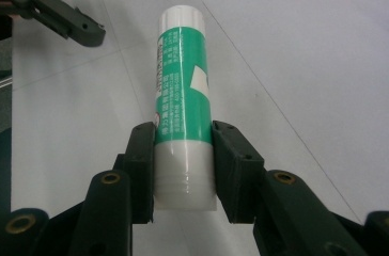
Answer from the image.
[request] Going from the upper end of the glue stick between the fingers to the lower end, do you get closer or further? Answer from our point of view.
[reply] Closer.
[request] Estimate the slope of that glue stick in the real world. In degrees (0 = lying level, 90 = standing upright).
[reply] 3 deg.
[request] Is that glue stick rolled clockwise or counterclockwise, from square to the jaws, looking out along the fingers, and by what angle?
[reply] 3 deg clockwise.
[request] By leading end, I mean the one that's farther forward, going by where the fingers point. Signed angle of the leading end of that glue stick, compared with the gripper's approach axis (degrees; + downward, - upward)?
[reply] -49
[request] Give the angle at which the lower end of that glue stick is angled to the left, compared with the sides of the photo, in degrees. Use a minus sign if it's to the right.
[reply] 0
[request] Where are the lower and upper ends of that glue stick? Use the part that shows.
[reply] (182, 209) and (183, 5)
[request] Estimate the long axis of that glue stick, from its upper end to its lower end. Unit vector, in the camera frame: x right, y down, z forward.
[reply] x=0.01, y=0.92, z=-0.40
